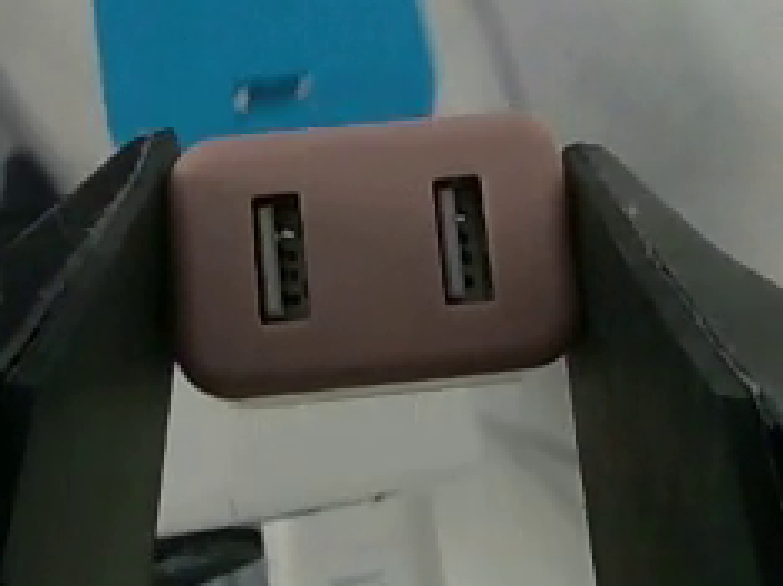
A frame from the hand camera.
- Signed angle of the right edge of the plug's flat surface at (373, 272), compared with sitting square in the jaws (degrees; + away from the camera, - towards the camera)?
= 2
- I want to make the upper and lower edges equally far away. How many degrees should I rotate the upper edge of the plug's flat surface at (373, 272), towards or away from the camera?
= Turn it 3° towards the camera.
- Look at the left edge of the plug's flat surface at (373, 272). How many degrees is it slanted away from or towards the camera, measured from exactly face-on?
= 1° towards.
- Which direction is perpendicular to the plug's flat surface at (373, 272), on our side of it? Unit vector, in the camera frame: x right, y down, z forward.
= x=0.03, y=-0.04, z=-1.00
